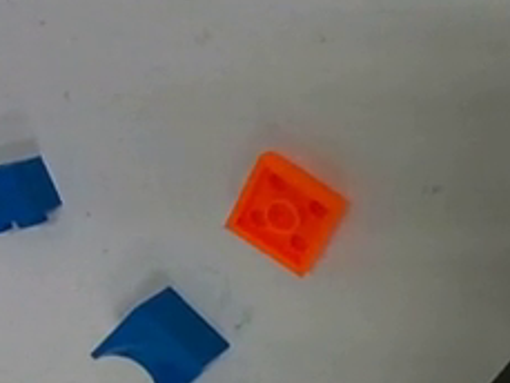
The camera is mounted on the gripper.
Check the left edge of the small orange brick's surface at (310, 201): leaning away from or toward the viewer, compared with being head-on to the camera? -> Away
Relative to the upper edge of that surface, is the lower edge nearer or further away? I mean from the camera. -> Further away
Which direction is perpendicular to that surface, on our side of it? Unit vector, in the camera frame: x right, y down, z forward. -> x=-0.47, y=0.26, z=-0.85
